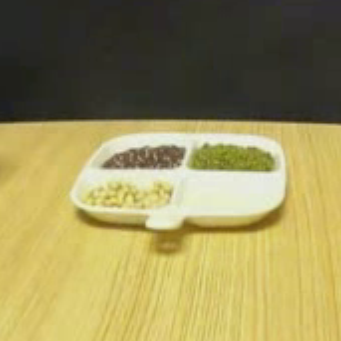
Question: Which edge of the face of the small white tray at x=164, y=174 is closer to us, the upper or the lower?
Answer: the lower edge

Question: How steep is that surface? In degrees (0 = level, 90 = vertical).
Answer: 1 degree

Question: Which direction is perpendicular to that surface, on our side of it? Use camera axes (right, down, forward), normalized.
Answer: (-0.05, -0.92, -0.39)

